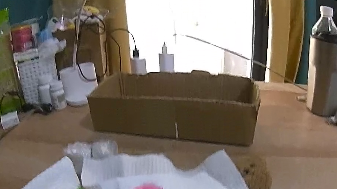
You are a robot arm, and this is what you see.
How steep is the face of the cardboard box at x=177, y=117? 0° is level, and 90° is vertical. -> 82°
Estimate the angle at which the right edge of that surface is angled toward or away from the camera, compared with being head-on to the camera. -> Toward by 16°
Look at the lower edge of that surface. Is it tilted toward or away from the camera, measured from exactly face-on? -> Away
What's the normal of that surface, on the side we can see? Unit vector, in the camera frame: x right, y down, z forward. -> x=-0.25, y=0.49, z=-0.84
